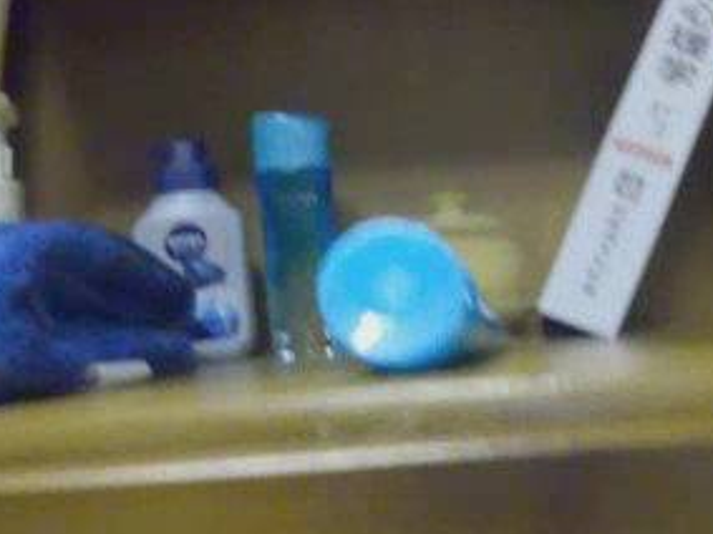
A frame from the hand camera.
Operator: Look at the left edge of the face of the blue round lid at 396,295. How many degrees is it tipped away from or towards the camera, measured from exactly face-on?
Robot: Towards by 6 deg
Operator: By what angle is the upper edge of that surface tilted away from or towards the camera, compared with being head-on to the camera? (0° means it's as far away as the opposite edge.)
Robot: 0 deg
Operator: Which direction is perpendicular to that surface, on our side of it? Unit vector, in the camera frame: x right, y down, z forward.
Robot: x=0.06, y=-0.04, z=-1.00
